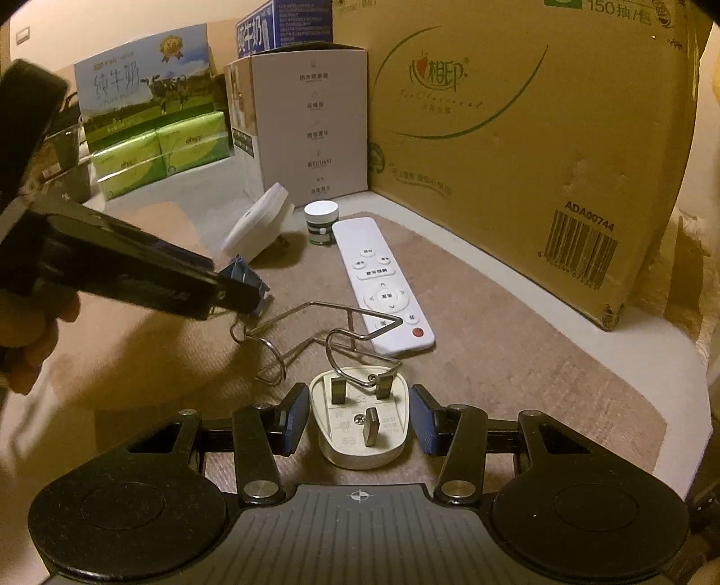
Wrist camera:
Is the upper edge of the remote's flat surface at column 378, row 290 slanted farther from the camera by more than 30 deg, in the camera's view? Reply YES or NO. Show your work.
Normal (right, down, forward): (-0.04, -0.71, -0.71)
Result: YES
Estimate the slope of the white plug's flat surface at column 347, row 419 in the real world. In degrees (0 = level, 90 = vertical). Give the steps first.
Normal (right, down, forward): (0.00, -0.71, -0.70)
Up: (-0.02, -0.78, -0.63)
Result: 6 deg.
